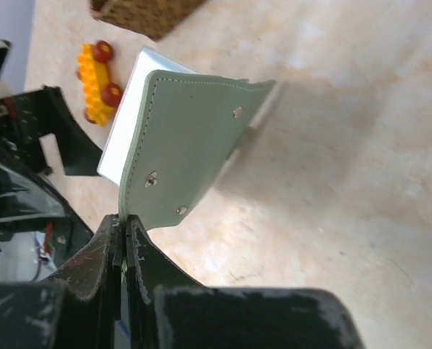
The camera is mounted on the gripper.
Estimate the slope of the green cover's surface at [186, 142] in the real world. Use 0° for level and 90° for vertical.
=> 75 degrees
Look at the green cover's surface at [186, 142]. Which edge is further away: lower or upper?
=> lower
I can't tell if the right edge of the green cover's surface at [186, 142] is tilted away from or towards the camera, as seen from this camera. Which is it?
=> away
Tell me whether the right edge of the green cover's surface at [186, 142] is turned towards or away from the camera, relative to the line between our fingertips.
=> away
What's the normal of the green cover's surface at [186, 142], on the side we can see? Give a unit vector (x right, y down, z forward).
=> x=0.81, y=0.50, z=-0.31
